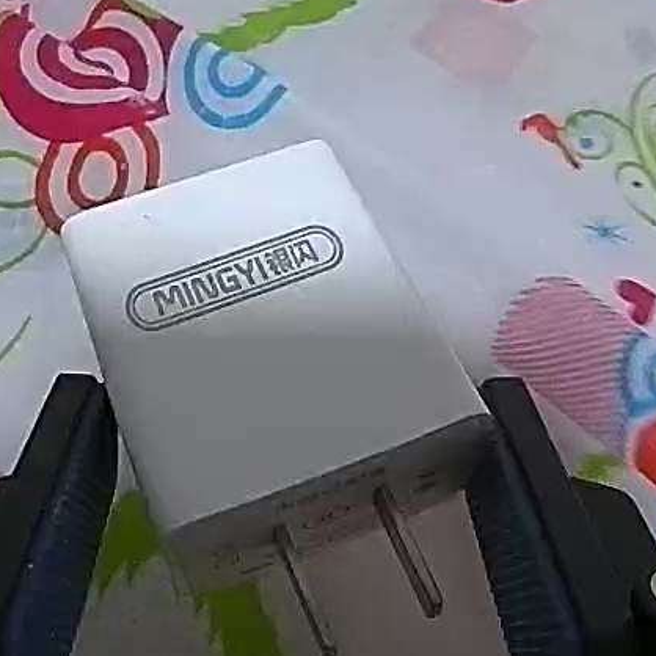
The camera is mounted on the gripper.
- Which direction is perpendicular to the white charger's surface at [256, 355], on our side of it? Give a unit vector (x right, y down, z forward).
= x=0.01, y=-0.50, z=-0.87
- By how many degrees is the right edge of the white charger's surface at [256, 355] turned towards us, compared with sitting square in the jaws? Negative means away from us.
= 2
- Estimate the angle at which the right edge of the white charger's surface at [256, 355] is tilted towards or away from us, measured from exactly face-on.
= towards us by 3 degrees
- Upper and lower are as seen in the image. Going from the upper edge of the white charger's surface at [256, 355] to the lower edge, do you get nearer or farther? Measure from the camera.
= nearer
